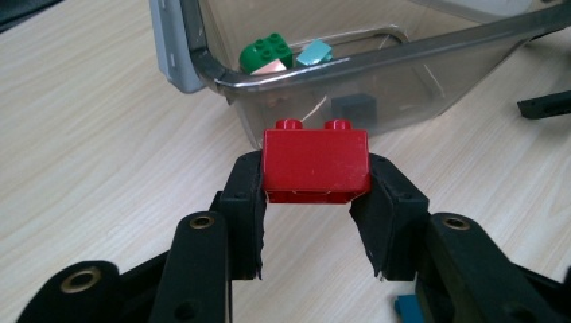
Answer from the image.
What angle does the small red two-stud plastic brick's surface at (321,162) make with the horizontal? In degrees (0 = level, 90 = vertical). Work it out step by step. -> Normal (right, down, forward): [-0.02, -0.24, -0.97]
Up: [-0.02, -0.40, -0.92]
Result: 10°
